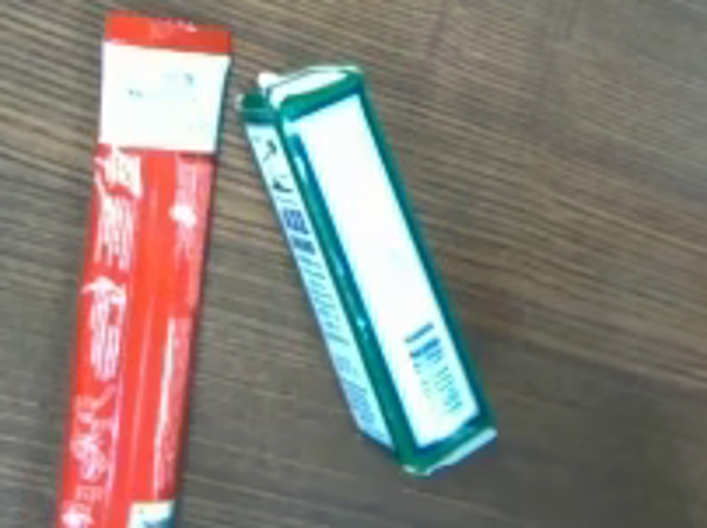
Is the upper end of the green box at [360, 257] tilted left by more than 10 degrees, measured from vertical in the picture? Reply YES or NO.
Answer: YES
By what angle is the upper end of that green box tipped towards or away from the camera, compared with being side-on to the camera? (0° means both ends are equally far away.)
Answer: 15 degrees towards
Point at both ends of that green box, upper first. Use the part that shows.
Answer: [288, 65] and [440, 468]
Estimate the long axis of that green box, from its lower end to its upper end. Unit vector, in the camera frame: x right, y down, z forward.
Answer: [-0.35, -0.90, -0.25]
